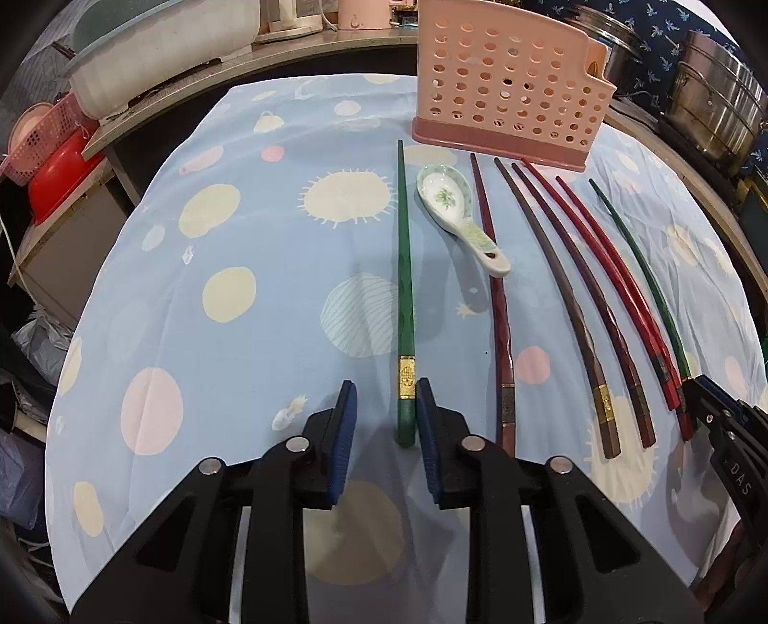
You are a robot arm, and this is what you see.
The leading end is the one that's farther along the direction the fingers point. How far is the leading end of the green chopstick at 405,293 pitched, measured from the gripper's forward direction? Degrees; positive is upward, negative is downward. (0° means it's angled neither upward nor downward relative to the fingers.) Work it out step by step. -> Ends: upper 399,140; lower 407,447
Axis, lower to upper (right, down, forward): (0.02, -0.86, 0.52)
Fingers: (-0.01, -0.27, 0.96)
Result: 44
